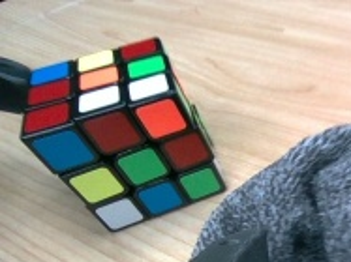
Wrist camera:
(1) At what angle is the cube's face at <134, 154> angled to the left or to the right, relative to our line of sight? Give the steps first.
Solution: Normal (right, down, forward): x=0.09, y=0.50, z=-0.86
Result: right by 3 degrees
